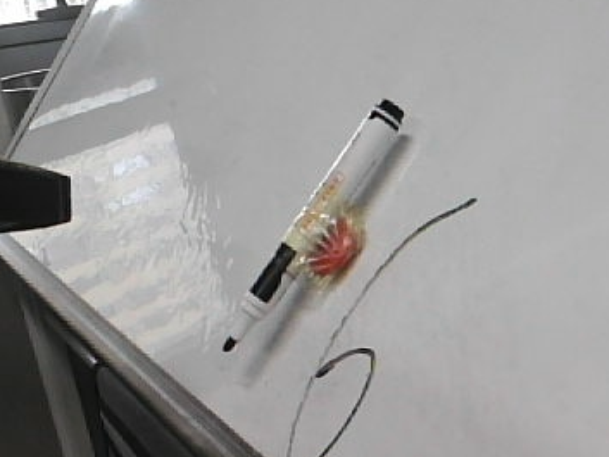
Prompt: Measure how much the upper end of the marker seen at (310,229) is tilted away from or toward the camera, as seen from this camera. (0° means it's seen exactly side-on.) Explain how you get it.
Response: Ends: upper (397,106); lower (224,350)
Axis, lower to upper (right, down, forward): [0.58, -0.81, -0.02]
Result: toward by 1 degree

